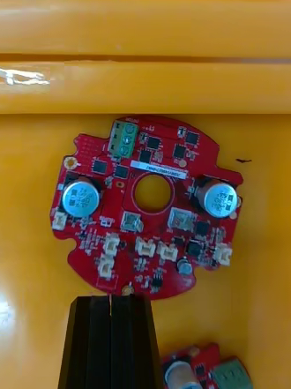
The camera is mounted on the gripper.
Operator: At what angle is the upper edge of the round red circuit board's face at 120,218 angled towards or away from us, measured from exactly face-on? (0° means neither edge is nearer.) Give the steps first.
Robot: Normal (right, down, forward): [0.19, 0.23, -0.95]
Result: towards by 17 degrees
